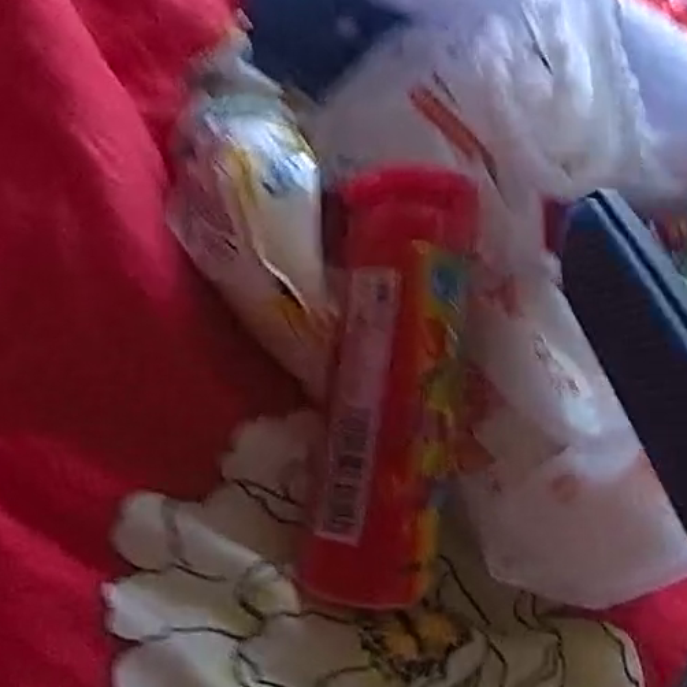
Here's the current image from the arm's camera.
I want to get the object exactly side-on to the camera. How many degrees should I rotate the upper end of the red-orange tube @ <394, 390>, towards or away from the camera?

Turn it towards the camera by 7 degrees

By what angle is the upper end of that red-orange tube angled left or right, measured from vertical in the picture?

Right by 6 degrees

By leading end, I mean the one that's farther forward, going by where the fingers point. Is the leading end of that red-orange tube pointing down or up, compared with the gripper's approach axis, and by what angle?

Up by 42 degrees

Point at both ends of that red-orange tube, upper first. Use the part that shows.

<413, 164> and <363, 612>

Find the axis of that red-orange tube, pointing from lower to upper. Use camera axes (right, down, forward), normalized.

(0.10, -0.98, 0.16)

